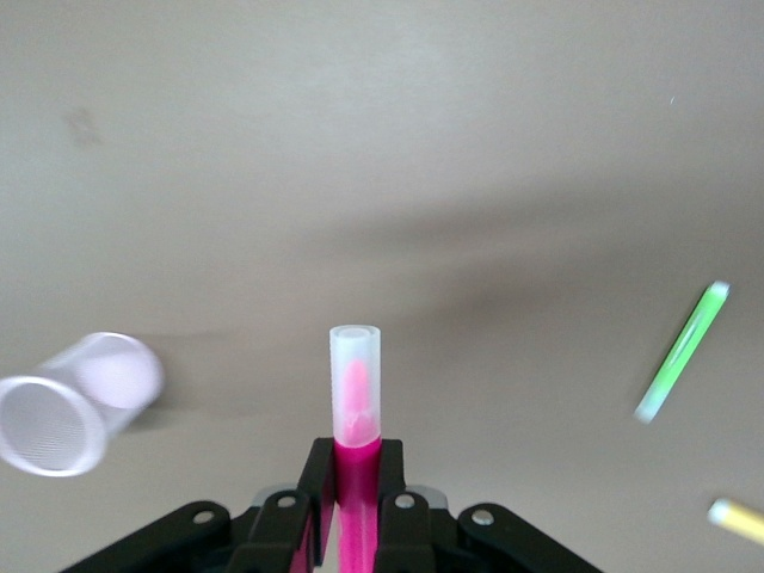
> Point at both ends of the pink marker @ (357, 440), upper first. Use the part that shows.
(357, 326) and (357, 572)
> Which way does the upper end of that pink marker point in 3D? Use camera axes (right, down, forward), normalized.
x=0.01, y=-0.99, z=-0.14
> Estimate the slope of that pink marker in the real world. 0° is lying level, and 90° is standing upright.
10 degrees.
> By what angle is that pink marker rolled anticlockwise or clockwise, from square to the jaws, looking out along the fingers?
2 degrees clockwise.
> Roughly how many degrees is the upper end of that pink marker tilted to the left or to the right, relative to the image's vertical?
0 degrees.
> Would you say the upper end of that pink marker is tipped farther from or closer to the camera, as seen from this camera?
Closer.
